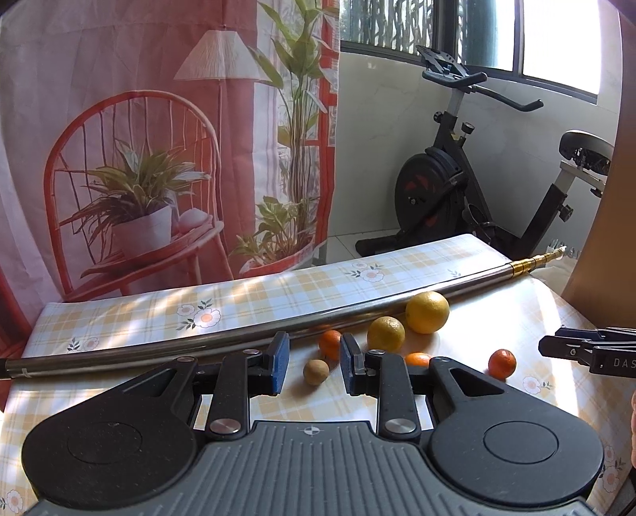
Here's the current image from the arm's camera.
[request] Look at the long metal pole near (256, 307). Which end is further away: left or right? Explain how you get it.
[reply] Ends: left (1, 348); right (515, 248)
Axis, right to left (right, down, forward): (-0.93, 0.16, -0.33)
Result: Right
